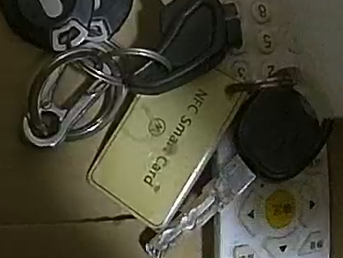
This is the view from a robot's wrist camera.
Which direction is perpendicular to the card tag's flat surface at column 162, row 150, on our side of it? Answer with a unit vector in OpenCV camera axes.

[0.08, -0.05, -1.00]

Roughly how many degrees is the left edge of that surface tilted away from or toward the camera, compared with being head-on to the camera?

4° toward the camera

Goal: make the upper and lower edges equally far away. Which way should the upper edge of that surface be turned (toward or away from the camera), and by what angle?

turn it 1° toward the camera

